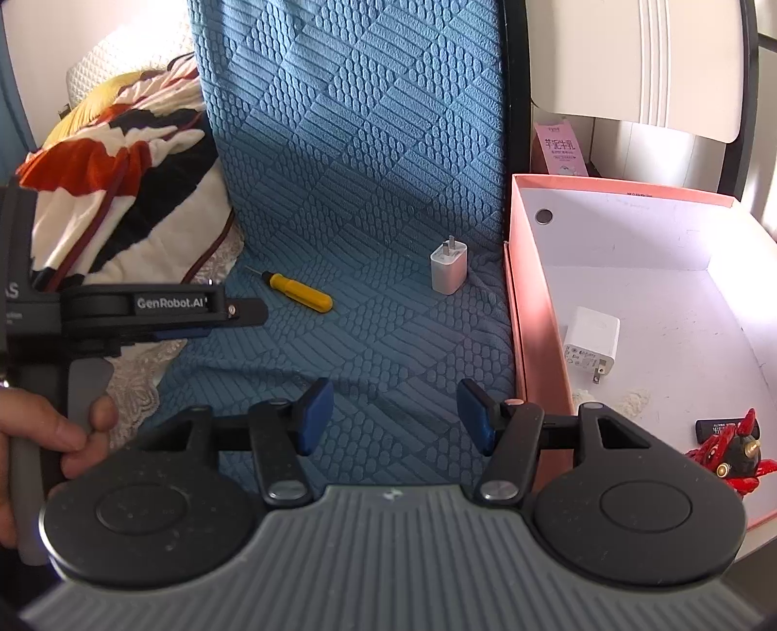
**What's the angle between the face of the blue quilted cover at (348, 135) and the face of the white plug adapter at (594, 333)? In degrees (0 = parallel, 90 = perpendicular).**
78 degrees.

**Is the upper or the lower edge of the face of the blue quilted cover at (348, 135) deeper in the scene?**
The lower edge.

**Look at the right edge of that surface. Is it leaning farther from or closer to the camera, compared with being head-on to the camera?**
Closer to the camera.

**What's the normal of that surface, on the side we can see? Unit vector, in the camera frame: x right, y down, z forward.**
[-0.22, 0.65, -0.73]

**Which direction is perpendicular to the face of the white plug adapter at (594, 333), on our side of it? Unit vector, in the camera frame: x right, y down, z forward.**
[-0.27, -0.61, -0.74]

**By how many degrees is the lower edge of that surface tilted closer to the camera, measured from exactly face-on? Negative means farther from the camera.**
36

